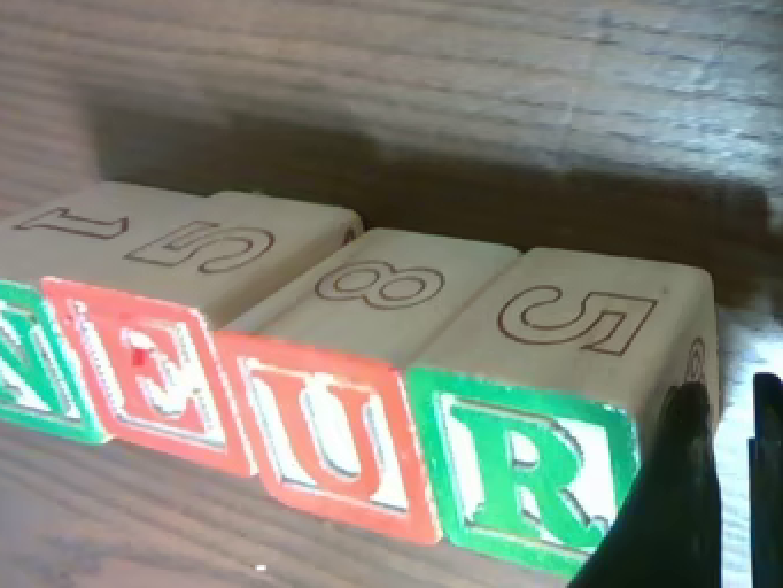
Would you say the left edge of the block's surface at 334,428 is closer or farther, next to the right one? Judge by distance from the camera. farther
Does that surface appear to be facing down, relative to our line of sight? yes
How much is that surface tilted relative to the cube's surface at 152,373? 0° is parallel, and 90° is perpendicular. 1 deg
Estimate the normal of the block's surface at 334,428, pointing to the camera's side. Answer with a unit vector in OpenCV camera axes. x=-0.59, y=0.47, z=-0.66
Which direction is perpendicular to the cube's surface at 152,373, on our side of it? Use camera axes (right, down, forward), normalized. x=-0.59, y=0.49, z=-0.65
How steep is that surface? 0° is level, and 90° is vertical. 1 deg
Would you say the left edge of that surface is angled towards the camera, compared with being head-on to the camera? no
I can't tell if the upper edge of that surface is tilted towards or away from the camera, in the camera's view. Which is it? towards
